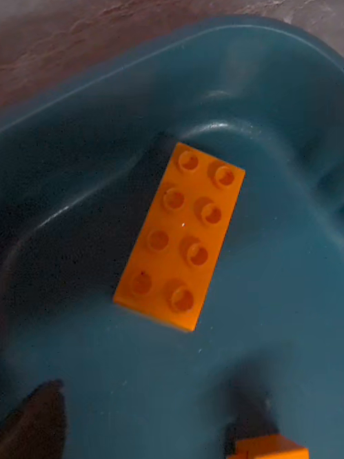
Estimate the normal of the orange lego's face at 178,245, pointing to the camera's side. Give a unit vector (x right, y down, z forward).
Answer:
[0.12, -0.22, -0.97]
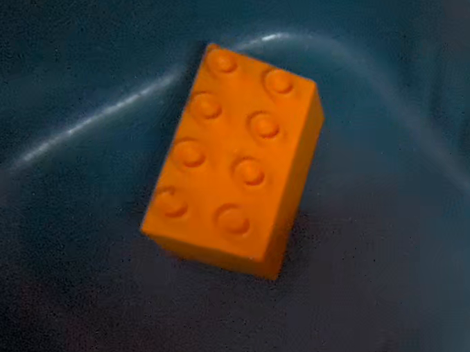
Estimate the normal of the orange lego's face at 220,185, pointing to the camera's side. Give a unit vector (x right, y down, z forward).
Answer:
[-0.19, -0.43, -0.88]
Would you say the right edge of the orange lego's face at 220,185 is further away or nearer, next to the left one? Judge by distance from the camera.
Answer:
nearer
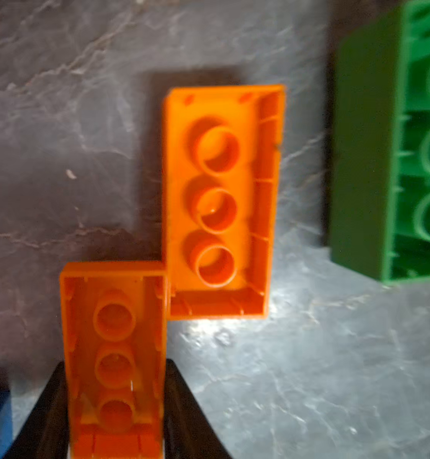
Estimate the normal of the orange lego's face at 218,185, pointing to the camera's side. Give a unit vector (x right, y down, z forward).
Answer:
[0.35, 0.18, -0.92]
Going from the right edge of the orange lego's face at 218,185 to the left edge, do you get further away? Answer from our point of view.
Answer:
no
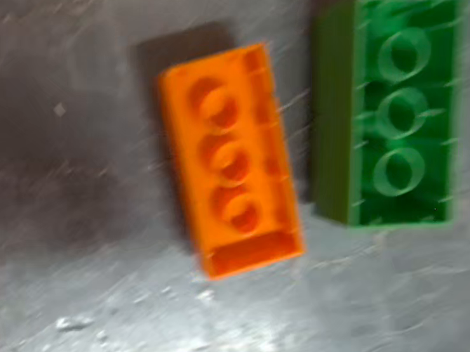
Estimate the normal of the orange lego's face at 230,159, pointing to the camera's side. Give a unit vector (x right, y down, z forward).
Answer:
[0.46, 0.12, -0.88]
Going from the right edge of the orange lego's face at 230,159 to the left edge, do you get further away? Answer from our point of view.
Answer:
no
